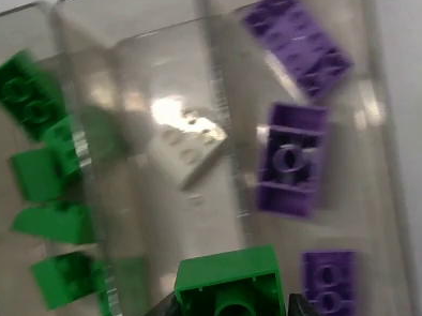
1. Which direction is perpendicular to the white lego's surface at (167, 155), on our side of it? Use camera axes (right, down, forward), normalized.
[-0.26, -0.04, -0.96]
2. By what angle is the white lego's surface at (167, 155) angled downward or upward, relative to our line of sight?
Upward by 2 degrees
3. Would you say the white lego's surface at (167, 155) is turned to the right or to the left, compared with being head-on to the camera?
To the left
